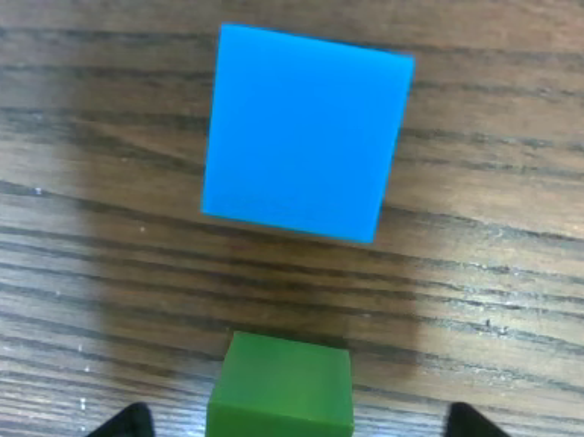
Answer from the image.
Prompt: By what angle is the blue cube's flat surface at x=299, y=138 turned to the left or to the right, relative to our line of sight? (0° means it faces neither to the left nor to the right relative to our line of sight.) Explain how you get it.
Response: Normal (right, down, forward): (-0.08, 0.19, -0.98)
Result: 4° left

